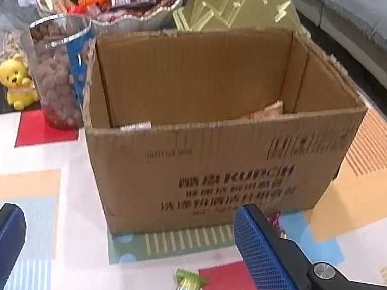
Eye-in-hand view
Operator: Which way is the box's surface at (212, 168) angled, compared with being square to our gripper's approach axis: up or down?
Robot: down
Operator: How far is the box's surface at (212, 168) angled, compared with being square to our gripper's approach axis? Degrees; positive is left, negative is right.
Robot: -2
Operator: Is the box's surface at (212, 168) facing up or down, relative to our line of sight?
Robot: down
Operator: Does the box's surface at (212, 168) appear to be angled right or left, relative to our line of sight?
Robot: right
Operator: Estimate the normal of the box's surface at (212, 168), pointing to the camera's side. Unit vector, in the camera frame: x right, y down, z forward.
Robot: [0.18, 0.70, -0.69]
